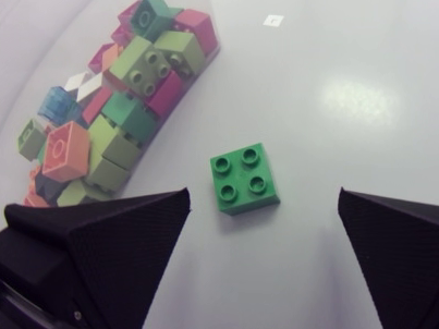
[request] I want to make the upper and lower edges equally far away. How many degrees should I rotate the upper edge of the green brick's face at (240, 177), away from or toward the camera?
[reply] turn it toward the camera by 14 deg
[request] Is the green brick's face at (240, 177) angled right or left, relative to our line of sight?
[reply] left
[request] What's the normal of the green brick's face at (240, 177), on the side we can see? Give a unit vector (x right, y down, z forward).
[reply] [-0.31, -0.29, -0.91]
